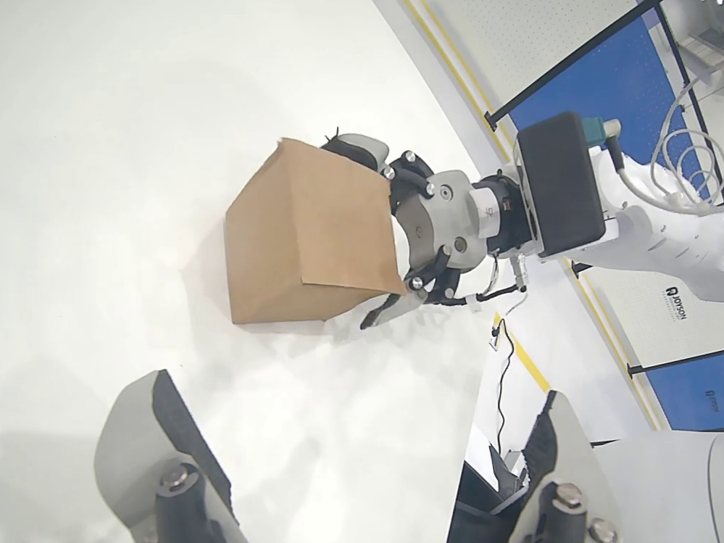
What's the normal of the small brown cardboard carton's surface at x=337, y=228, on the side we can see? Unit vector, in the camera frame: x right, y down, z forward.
[0.58, -0.35, -0.74]
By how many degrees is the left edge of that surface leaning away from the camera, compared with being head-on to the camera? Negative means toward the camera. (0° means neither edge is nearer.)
-36
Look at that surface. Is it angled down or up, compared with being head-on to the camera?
Up
